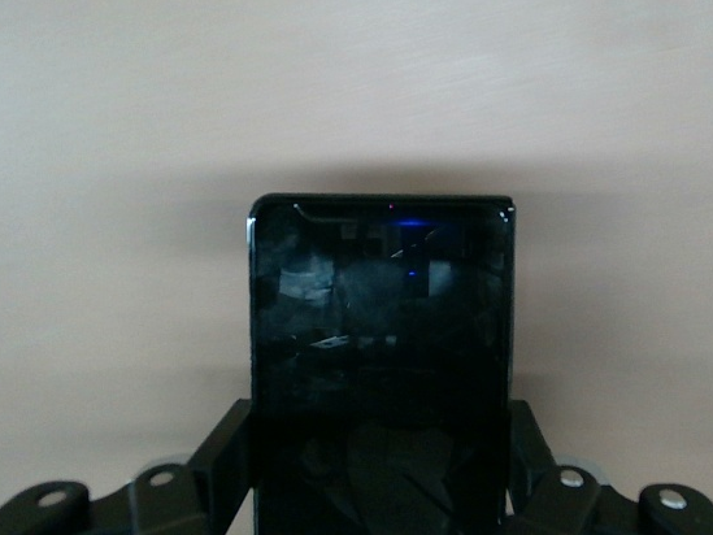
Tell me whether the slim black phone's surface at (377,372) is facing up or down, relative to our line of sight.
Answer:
Down.
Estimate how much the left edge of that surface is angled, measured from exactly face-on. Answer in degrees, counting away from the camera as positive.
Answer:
4
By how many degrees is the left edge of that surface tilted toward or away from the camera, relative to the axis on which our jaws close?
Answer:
Toward the camera by 1°.
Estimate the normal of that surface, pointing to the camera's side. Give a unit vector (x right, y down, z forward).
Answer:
x=-0.10, y=0.15, z=-0.98
